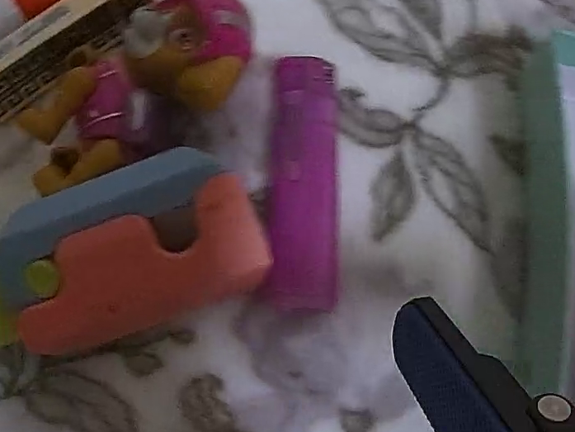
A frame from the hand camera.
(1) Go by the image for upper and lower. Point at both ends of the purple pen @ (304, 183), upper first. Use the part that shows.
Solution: (298, 56) and (305, 311)
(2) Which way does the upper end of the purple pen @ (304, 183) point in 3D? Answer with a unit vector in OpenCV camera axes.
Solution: (-0.01, -0.95, 0.31)
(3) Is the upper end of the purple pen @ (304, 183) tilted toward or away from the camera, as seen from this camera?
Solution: Away from the camera.
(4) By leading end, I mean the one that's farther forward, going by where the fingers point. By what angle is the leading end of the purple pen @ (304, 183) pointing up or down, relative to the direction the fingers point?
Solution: 50° up.
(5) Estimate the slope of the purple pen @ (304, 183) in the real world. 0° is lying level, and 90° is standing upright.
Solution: 0°.
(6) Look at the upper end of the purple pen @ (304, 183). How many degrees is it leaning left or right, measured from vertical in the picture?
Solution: 2° left.
